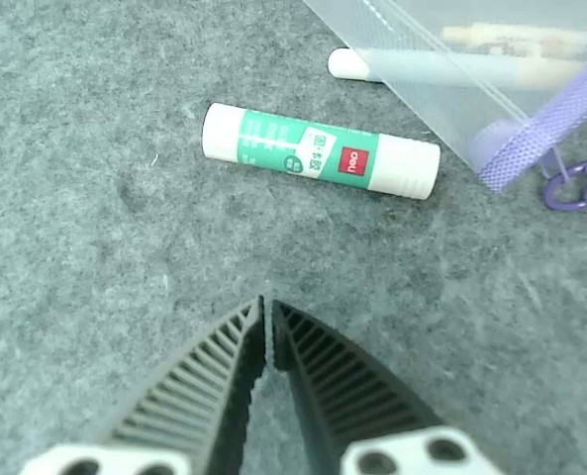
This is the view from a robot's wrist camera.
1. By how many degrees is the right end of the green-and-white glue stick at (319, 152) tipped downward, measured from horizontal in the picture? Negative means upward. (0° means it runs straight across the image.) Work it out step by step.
Ends: right (437, 174); left (202, 130)
Result: 11
